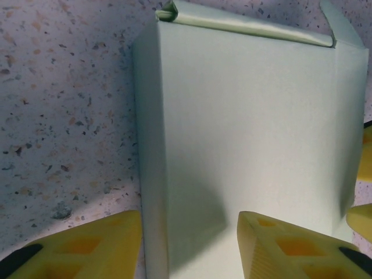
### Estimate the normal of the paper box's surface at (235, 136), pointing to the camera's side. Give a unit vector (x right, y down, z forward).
[0.46, 0.01, -0.89]

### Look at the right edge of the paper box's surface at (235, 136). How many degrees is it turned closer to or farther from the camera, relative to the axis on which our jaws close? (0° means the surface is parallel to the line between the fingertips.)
Farther from the camera by 29 degrees

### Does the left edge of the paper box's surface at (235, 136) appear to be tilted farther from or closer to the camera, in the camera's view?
Closer to the camera

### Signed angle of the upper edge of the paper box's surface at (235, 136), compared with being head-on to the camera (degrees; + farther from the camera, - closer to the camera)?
0

